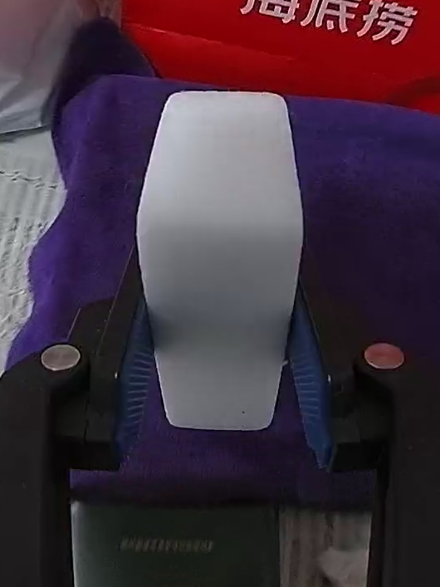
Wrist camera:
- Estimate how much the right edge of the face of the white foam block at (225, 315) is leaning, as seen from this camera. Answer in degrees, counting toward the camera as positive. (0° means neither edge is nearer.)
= -2
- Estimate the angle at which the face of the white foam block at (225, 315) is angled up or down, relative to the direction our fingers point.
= 13° down
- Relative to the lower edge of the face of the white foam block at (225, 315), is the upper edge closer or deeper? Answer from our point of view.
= Closer
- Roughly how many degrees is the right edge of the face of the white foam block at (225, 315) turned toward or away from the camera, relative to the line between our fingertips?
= 1° away
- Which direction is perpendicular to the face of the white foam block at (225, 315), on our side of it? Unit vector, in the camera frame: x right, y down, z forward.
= (0.02, 0.73, -0.68)
